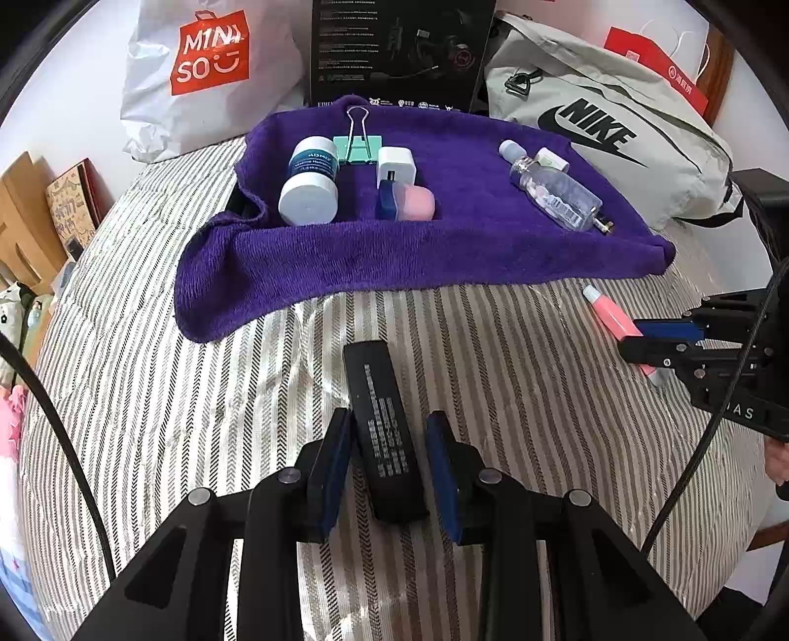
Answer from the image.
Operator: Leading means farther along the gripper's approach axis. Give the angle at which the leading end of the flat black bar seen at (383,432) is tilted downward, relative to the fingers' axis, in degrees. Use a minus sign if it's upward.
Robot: -46
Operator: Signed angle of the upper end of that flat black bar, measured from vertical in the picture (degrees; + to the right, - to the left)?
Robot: -13
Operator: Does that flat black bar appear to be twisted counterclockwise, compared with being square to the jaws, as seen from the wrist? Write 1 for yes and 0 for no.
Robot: 1
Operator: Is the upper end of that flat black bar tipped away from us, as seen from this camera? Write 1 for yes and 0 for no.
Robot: 1
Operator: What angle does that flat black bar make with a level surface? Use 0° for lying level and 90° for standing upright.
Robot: 0 deg
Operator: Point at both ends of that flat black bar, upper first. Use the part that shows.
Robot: (363,340) and (404,524)
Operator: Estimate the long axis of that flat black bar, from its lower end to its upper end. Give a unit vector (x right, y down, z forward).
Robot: [-0.22, -0.82, 0.52]
